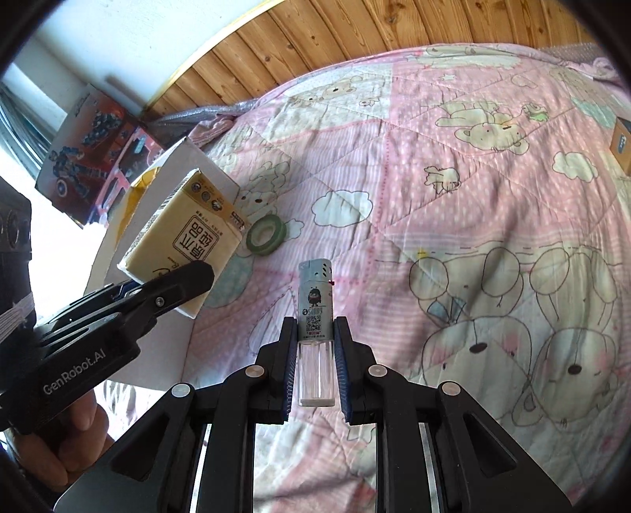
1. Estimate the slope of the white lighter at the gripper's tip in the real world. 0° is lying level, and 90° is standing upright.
1°.
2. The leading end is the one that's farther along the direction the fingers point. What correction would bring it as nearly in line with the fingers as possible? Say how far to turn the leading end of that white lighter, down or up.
Turn it 45° down.
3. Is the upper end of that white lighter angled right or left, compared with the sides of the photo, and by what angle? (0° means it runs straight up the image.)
1° right.
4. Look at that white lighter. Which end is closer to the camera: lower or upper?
The lower end.
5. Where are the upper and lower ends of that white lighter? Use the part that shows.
317,259 and 313,406
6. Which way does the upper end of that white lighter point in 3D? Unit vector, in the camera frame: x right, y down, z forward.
[0.02, -0.86, 0.52]
